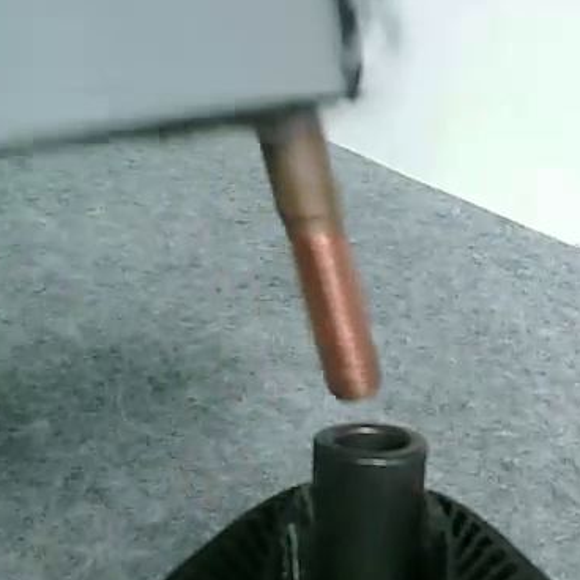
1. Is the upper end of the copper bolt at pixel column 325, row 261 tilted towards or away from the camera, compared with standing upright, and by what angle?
28 degrees away
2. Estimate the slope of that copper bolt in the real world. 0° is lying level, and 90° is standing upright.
56 degrees
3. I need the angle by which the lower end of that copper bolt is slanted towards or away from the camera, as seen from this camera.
1 degree away
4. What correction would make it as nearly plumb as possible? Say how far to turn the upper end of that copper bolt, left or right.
turn it 22 degrees right
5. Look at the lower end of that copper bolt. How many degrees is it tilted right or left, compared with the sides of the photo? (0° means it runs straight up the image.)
14 degrees right
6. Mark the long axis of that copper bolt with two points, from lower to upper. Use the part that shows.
column 359, row 399 and column 287, row 112
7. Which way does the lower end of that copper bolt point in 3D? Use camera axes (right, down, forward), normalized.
[0.25, 0.97, 0.04]
